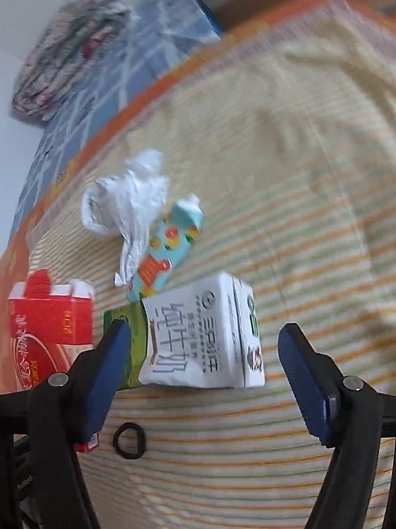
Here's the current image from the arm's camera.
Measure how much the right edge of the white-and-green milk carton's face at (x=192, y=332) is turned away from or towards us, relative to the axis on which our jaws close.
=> 38° towards
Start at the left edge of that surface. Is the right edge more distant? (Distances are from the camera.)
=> no
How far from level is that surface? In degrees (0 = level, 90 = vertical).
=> 4°
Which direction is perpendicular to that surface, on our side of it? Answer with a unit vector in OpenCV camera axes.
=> (-0.61, -0.18, -0.77)
